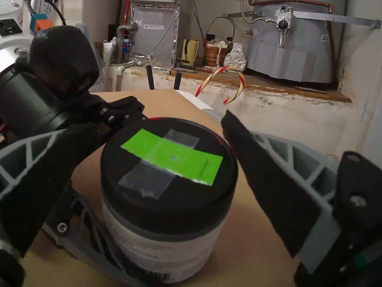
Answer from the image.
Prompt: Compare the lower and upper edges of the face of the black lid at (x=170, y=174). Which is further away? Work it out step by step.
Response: Normal (right, down, forward): (0.12, -0.74, -0.66)
Result: Upper

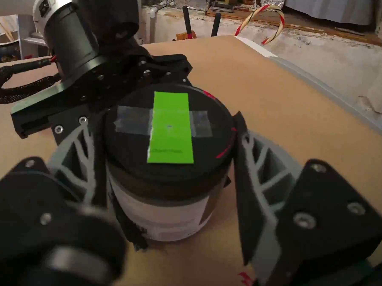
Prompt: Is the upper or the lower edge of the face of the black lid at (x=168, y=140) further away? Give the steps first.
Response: Normal (right, down, forward): (0.13, -0.56, -0.82)
Result: Upper

